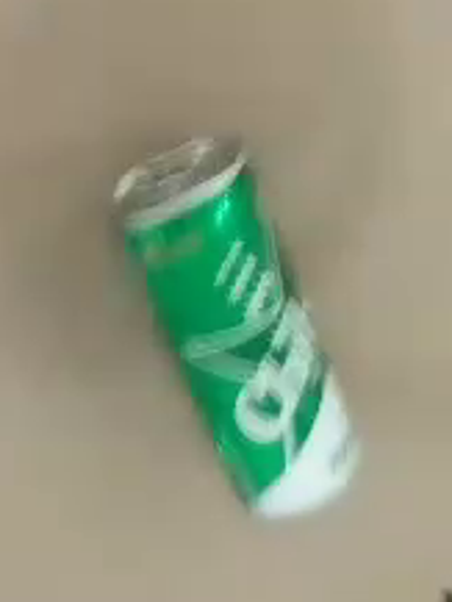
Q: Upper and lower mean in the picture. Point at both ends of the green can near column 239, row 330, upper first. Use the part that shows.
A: column 161, row 153 and column 313, row 508
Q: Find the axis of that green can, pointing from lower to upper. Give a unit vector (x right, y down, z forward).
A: [-0.36, -0.83, -0.43]
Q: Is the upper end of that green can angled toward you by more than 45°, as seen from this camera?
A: No
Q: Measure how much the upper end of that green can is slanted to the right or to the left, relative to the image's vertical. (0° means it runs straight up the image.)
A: Left by 23°
